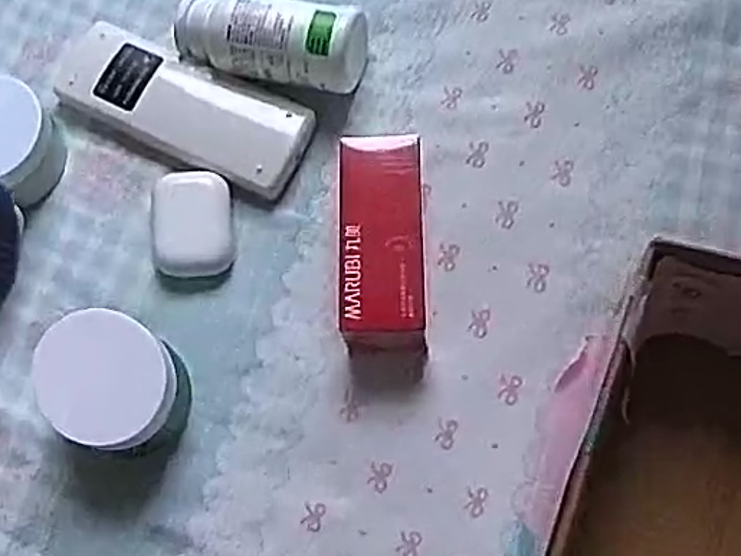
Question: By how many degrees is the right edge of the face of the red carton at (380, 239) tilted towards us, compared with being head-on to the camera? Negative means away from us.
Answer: 1

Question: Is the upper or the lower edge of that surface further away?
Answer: the upper edge

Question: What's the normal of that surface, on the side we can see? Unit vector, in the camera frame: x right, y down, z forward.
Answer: [-0.03, -0.22, -0.97]

